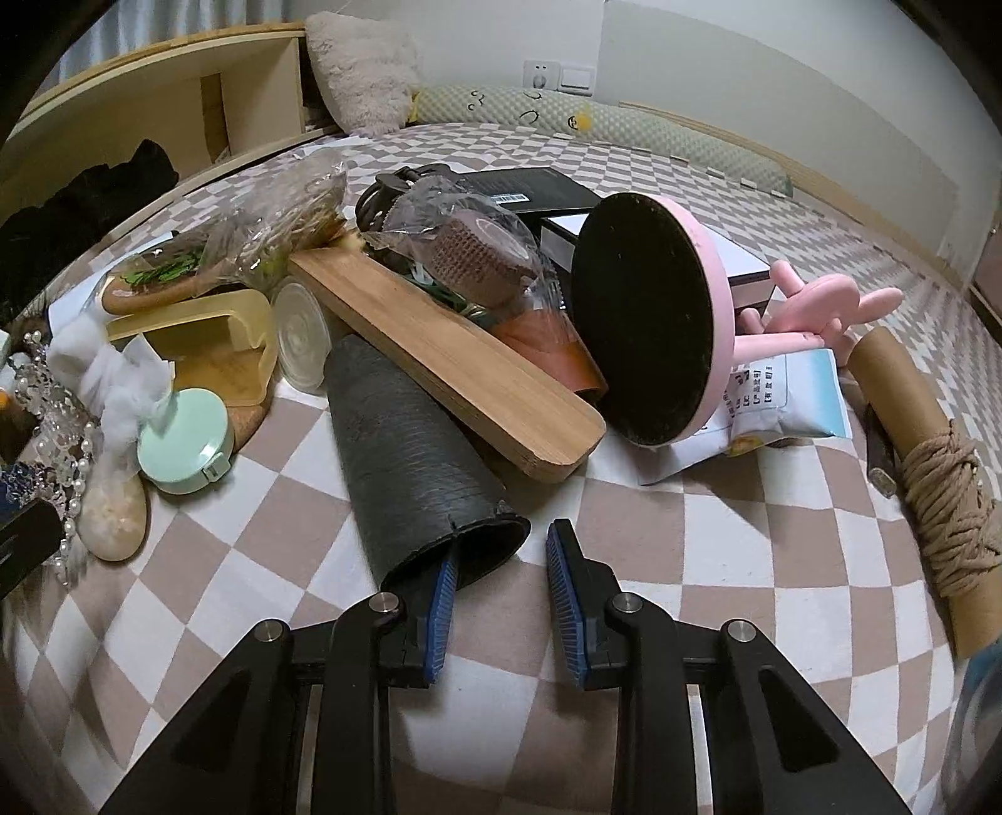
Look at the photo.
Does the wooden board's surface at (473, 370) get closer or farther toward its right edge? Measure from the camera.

Farther.

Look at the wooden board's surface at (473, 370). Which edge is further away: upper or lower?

Upper.

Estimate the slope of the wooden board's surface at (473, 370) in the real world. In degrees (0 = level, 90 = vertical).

11°.

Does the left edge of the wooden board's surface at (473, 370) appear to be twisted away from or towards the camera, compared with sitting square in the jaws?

Towards.

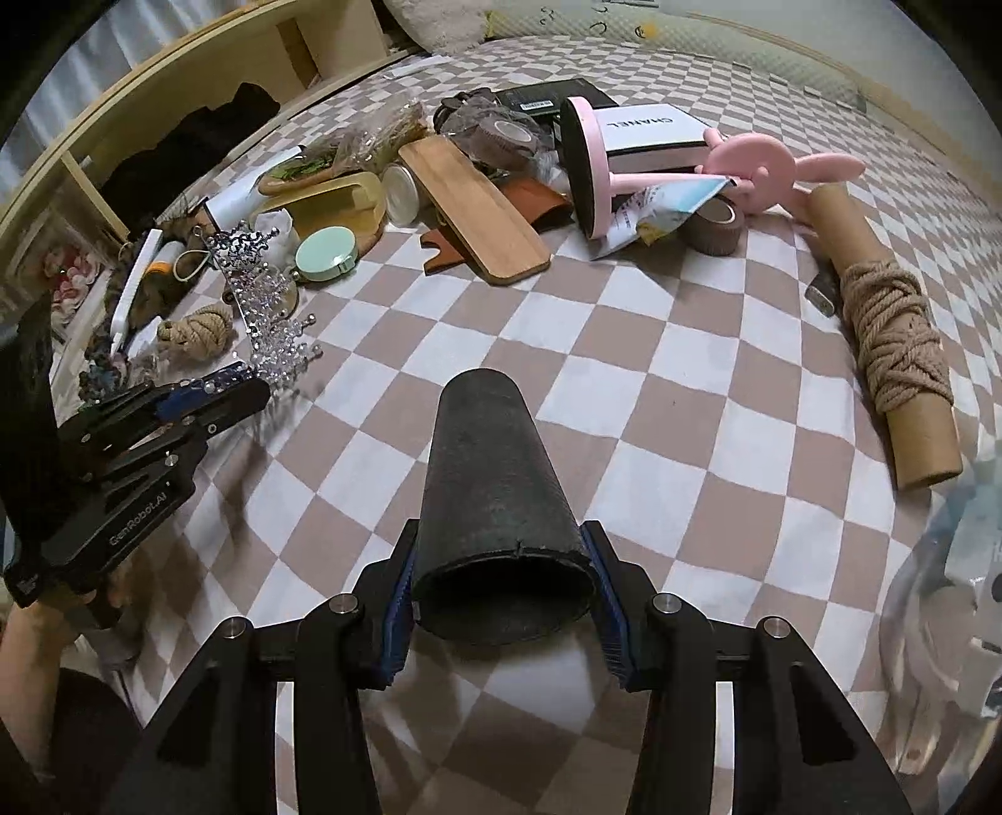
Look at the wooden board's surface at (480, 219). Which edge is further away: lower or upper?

Upper.

